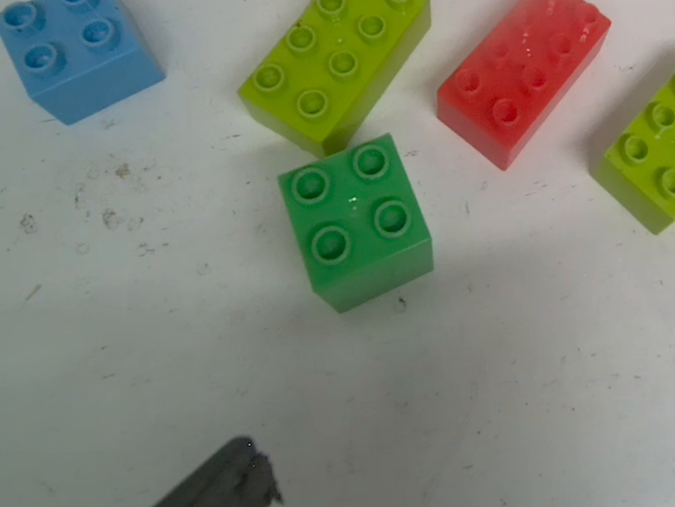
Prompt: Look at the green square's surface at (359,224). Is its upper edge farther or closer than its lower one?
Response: Farther

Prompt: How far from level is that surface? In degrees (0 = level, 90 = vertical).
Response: 1°

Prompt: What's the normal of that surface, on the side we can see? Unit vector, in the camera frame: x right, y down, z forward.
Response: (-0.16, -0.23, -0.96)

